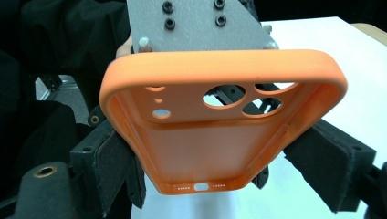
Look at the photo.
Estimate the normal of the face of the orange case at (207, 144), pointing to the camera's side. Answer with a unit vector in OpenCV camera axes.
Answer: [0.06, 0.82, -0.57]
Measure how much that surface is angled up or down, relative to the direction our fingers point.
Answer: down by 37 degrees
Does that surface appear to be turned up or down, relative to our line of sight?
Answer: down
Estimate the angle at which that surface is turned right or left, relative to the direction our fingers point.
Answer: right by 5 degrees
